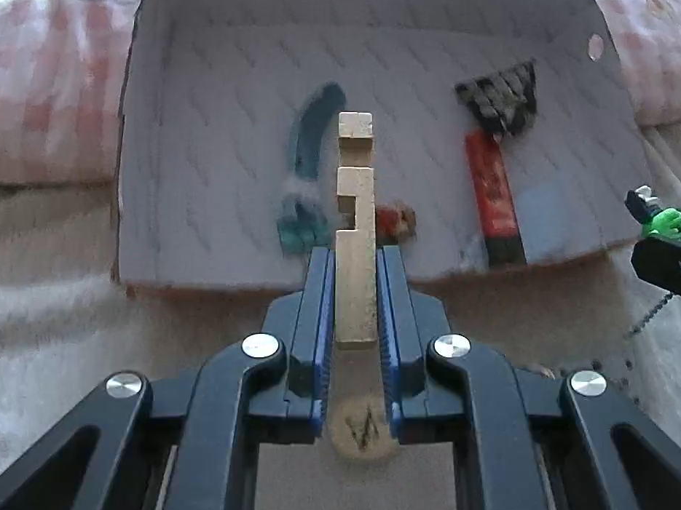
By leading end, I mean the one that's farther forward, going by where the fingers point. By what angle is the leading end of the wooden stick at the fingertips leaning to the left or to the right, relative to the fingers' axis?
To the right by 1°
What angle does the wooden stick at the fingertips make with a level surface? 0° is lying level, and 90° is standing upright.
2°
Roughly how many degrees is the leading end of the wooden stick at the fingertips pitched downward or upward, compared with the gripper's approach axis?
Upward by 32°
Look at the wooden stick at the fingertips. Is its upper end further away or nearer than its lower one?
Further away
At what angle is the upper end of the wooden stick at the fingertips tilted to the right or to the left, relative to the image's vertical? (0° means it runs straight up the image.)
0°
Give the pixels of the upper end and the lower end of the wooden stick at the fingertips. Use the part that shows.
356,112 and 354,347
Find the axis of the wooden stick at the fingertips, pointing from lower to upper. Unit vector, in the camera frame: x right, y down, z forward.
x=0.03, y=-0.88, z=0.48
